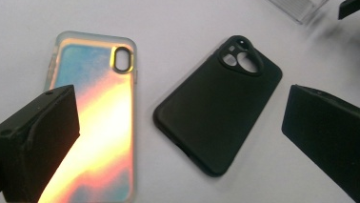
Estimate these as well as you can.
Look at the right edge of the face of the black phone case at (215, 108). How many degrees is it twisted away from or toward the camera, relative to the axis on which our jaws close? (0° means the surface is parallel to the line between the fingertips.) 14° away from the camera
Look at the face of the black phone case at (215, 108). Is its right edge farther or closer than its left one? Farther
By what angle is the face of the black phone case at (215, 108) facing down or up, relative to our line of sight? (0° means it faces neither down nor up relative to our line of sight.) 28° up
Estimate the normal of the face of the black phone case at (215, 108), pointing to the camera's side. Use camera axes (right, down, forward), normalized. (0.33, -0.44, -0.83)
